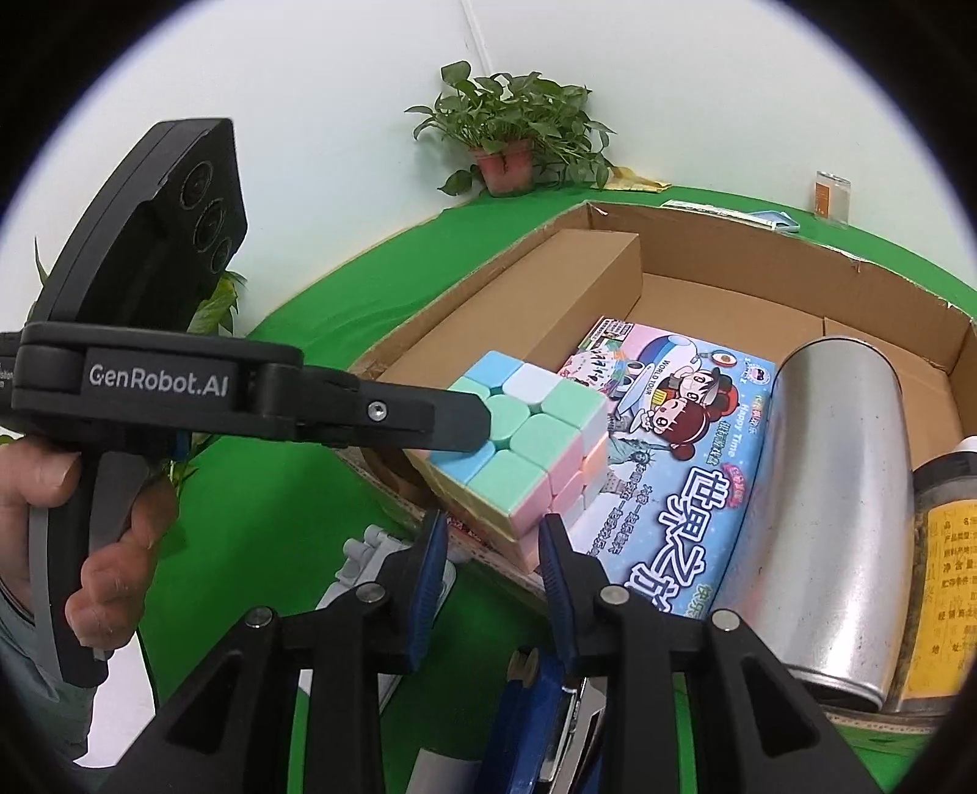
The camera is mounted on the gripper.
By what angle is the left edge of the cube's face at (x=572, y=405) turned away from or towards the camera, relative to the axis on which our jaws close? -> 11° away from the camera
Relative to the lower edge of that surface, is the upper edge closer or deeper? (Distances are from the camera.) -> Deeper
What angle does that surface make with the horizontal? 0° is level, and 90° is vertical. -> 4°
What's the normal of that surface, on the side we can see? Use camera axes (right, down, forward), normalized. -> (-0.19, -0.70, -0.69)
